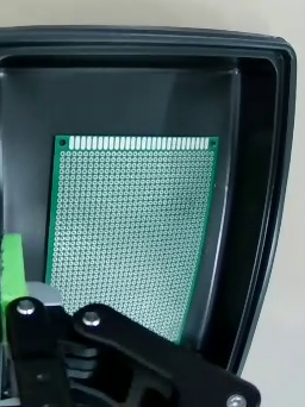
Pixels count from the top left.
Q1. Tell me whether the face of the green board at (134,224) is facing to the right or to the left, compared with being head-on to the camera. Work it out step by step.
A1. Normal (right, down, forward): x=0.37, y=0.34, z=-0.86
Result: right

